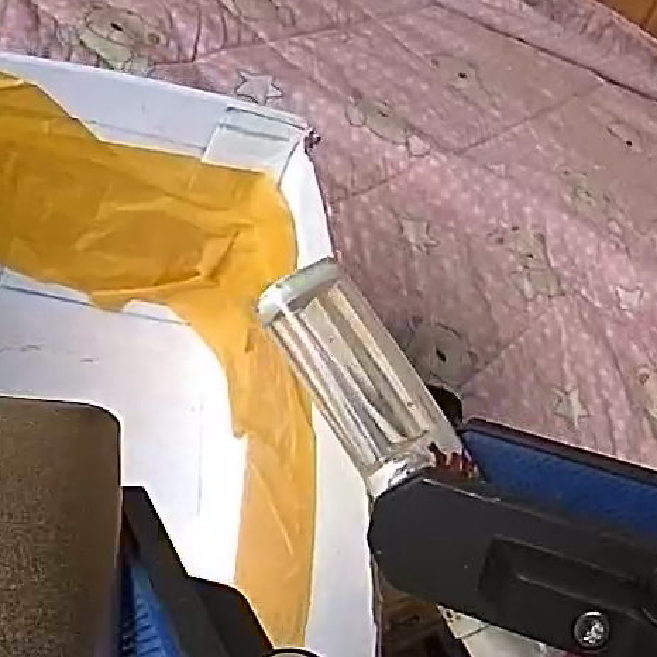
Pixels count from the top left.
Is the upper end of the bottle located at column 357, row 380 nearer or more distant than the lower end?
more distant

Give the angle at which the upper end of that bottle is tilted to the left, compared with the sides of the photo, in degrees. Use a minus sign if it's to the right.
32

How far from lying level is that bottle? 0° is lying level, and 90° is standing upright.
2 deg

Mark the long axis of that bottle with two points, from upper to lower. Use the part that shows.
column 286, row 273 and column 423, row 489

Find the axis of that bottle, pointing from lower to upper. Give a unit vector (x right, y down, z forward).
(-0.55, -0.80, 0.24)

